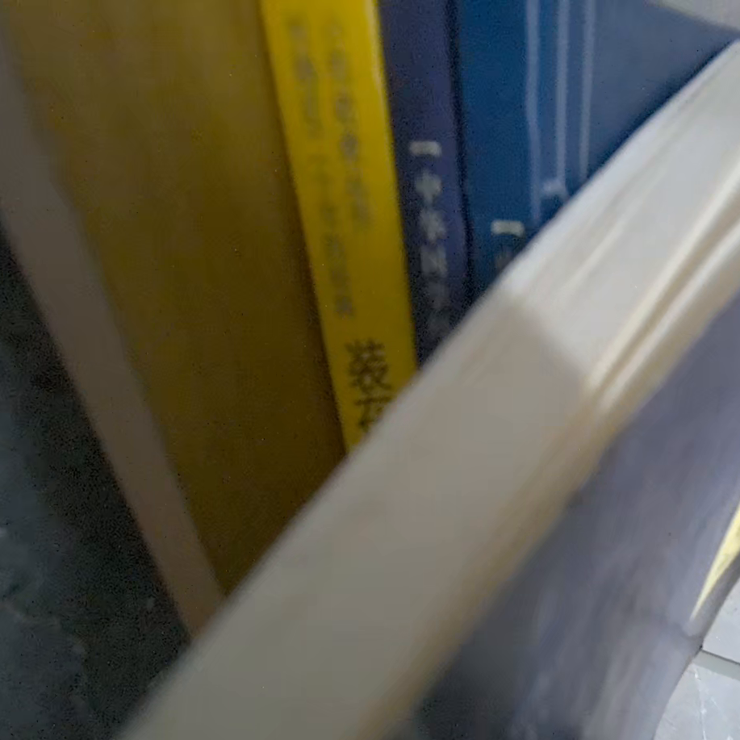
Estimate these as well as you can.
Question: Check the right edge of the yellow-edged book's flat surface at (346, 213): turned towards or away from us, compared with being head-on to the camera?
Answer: Towards.

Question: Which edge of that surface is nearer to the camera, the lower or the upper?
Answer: Upper.

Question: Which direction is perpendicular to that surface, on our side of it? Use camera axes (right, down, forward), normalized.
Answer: x=-0.49, y=0.35, z=-0.80

